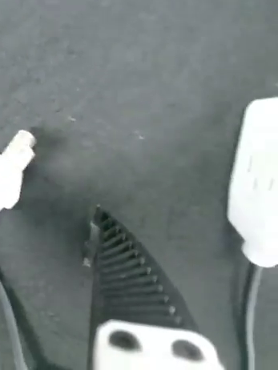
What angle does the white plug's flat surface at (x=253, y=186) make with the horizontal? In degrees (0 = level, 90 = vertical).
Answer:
87°
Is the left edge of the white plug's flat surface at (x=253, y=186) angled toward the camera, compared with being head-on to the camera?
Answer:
nope
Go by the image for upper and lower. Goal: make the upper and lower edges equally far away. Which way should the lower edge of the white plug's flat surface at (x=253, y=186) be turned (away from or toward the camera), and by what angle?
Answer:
turn it 7° toward the camera
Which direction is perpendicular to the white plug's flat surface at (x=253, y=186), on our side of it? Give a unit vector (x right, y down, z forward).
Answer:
x=-0.94, y=0.06, z=-0.32
